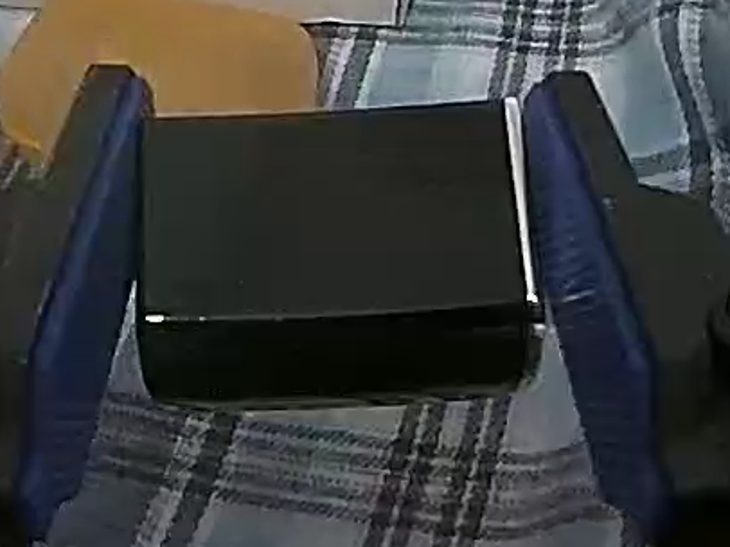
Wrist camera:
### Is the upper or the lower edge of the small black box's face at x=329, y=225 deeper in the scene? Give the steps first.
Normal (right, down, forward): (0.05, -0.31, -0.95)
Result: upper

